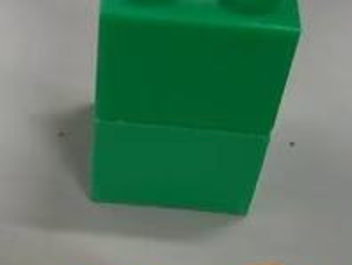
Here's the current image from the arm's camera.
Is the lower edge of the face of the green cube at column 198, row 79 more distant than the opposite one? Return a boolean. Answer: true
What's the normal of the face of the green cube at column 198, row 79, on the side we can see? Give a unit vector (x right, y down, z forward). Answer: [0.02, 0.54, -0.84]
